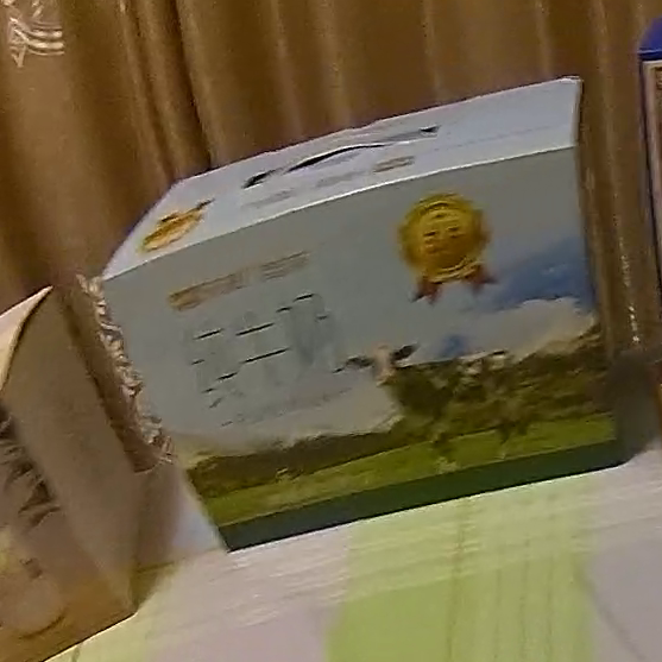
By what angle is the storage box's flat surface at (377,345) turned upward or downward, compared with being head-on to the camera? 31° down
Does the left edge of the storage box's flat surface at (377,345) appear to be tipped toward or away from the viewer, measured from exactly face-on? away
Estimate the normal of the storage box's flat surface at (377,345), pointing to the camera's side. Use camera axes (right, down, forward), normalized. (-0.20, 0.49, -0.85)
